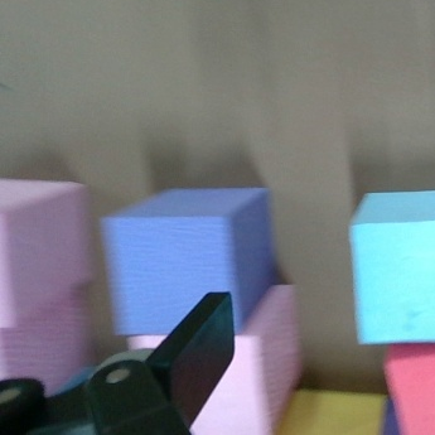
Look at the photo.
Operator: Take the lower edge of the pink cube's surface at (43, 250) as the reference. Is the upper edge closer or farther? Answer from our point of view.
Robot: Closer
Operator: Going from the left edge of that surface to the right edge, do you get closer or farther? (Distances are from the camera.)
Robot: Farther
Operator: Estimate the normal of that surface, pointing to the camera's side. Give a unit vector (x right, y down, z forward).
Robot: [0.90, 0.07, -0.44]
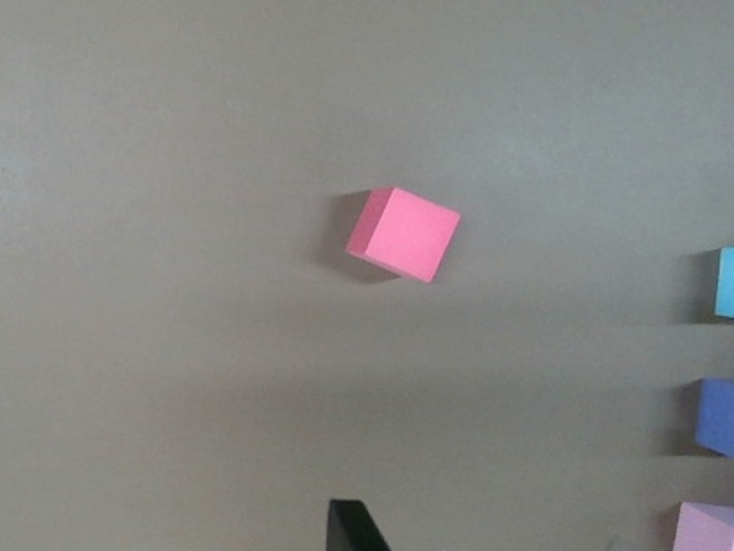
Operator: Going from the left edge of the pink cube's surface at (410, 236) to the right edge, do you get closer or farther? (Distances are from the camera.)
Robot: Farther
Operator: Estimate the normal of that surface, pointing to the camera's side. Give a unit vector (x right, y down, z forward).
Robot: [0.28, 0.07, -0.96]
